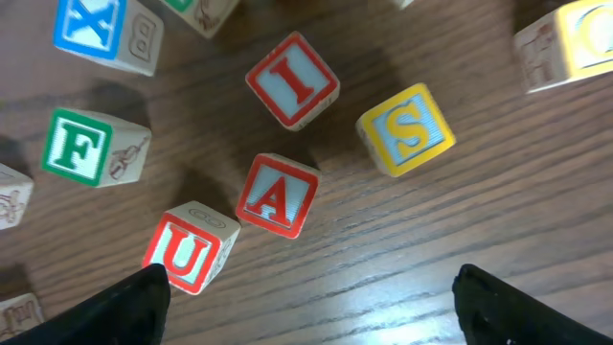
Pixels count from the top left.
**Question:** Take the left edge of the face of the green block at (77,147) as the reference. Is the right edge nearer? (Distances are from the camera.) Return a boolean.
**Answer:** true

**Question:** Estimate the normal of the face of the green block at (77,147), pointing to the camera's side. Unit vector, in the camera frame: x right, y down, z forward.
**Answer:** [-0.07, 0.08, -0.99]

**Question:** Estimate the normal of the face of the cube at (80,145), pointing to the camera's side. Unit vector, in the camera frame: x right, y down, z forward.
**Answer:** [-0.07, 0.08, -0.99]

